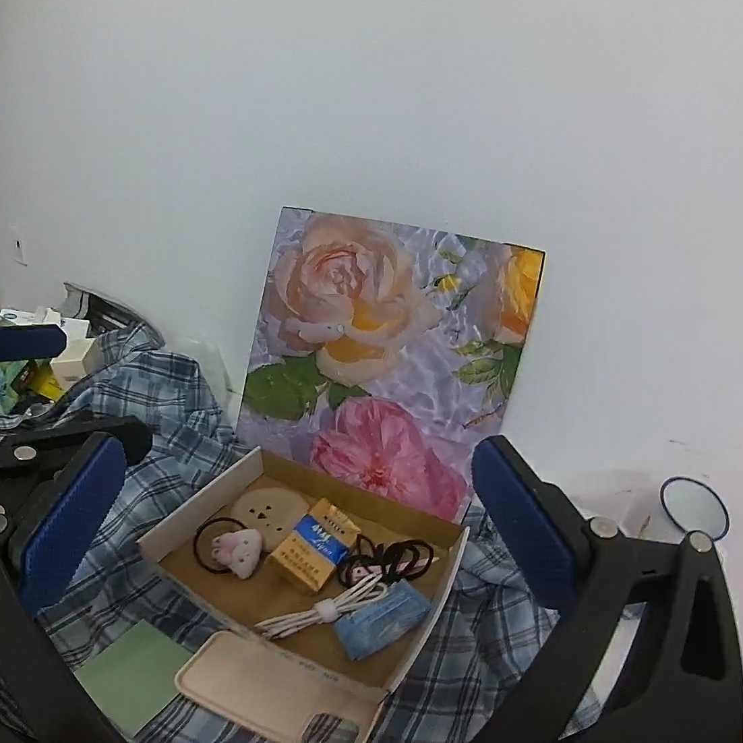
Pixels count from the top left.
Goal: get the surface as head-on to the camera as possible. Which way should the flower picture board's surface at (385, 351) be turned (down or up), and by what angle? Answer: Turn it 4 degrees up.
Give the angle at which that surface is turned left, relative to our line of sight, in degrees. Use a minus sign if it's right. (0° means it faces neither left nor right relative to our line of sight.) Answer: 20
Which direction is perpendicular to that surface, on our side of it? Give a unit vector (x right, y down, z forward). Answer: (-0.37, 0.10, -0.93)
